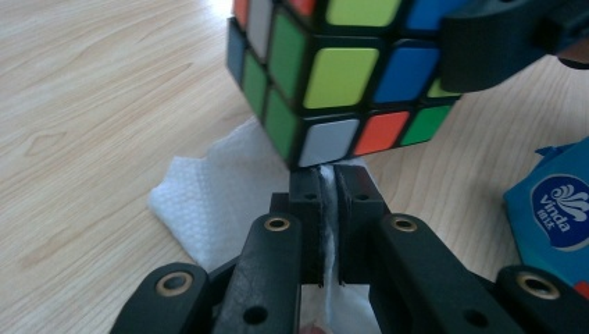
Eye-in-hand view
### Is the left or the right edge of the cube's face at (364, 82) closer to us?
Left.

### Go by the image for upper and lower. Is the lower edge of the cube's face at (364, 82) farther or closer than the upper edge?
Farther.

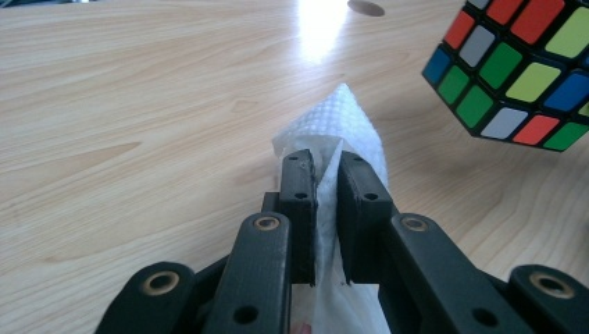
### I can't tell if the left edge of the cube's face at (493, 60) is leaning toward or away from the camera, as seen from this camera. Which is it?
Away.

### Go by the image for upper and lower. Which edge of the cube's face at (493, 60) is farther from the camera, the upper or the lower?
Upper.

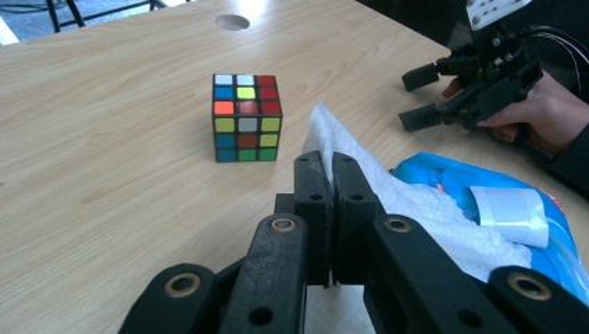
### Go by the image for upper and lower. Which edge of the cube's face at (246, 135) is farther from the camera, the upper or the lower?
Lower.

